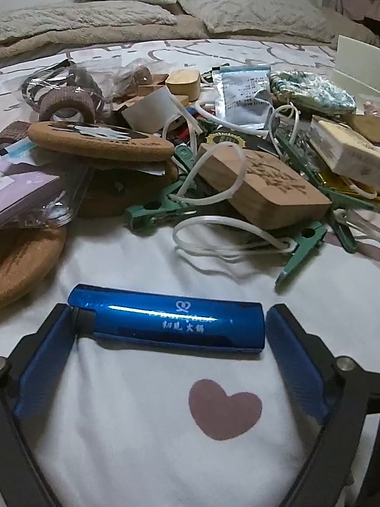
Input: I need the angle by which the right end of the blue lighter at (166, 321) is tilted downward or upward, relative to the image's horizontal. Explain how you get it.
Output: Ends: right (266, 330); left (66, 304)
Result: 7° down
